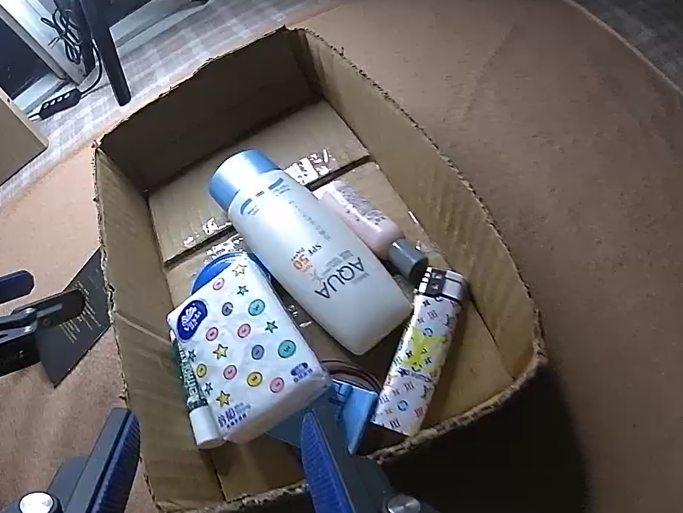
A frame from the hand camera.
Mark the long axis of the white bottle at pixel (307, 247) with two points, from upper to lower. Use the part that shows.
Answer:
(224, 161) and (386, 337)
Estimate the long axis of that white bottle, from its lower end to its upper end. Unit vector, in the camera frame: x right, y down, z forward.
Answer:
(-0.62, -0.64, 0.45)
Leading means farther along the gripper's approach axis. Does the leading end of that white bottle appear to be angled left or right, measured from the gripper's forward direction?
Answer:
left
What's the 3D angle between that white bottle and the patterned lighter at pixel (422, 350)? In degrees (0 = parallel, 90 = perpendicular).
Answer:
60 degrees
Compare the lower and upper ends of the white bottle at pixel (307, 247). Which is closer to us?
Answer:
lower
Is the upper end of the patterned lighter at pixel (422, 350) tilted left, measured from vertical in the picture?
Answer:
no
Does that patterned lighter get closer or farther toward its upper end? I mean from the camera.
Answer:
farther
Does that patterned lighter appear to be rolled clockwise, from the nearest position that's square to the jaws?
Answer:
yes
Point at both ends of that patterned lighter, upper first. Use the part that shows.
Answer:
(449, 269) and (390, 429)
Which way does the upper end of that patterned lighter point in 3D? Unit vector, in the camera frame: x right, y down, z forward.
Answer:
(0.37, -0.84, 0.41)
